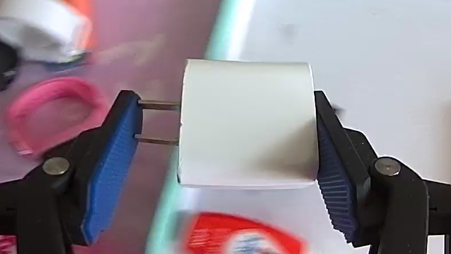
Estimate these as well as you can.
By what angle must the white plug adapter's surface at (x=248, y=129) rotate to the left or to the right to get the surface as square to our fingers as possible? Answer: Turn it right by 2°.
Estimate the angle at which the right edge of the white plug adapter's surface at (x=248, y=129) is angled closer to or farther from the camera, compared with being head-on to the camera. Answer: Farther by 4°.
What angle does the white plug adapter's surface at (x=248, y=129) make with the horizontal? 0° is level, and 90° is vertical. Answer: 11°.
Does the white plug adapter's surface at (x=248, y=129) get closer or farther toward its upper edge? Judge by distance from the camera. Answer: Farther.
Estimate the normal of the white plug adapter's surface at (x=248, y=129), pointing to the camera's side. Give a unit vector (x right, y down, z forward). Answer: x=0.00, y=-0.18, z=-0.98
